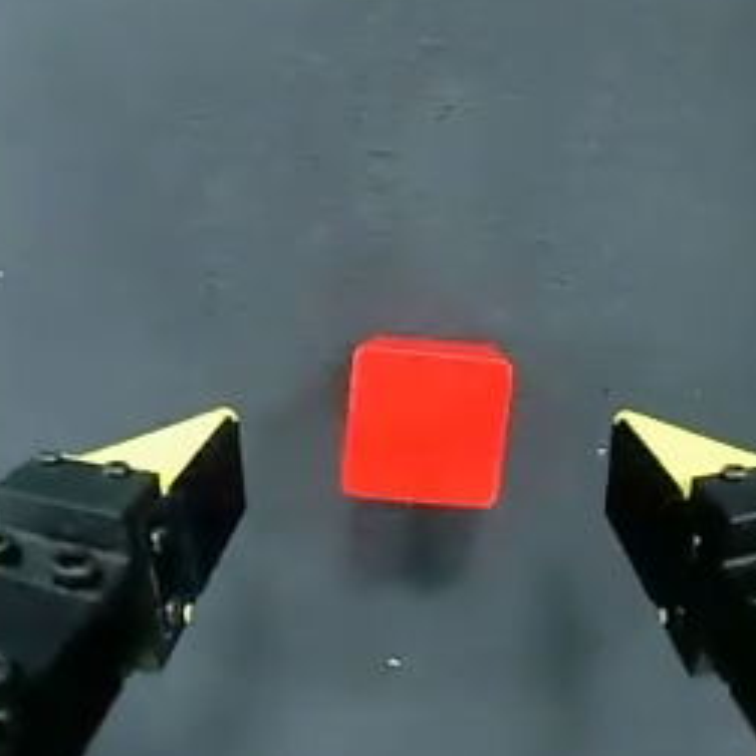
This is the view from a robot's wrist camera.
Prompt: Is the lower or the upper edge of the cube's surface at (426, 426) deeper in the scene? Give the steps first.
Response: Normal (right, down, forward): x=-0.08, y=0.13, z=-0.99
Result: Lower.

